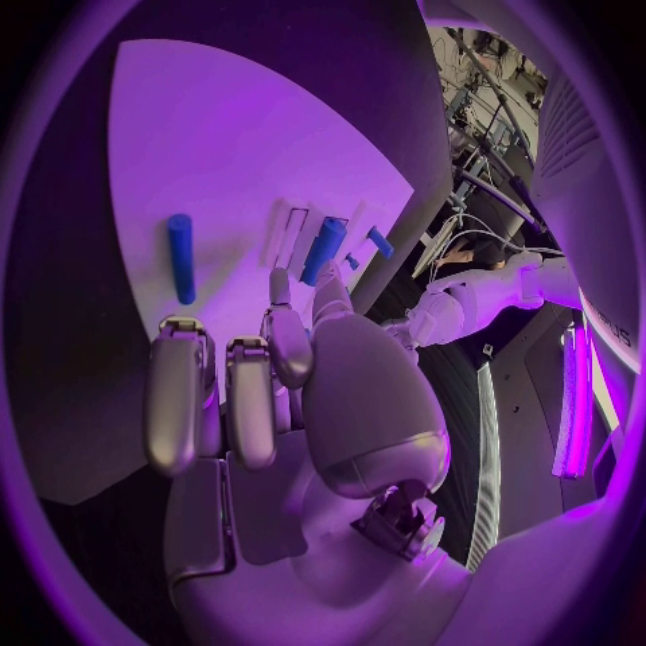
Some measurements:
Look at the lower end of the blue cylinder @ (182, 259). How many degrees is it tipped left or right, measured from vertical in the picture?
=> Right by 6 deg.
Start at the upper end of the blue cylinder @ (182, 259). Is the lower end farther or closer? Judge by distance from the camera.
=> Farther.
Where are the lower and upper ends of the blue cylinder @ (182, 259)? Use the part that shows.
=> (188, 304) and (179, 214)
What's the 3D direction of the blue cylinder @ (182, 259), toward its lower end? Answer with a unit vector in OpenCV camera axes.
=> [-0.40, 0.61, 0.68]
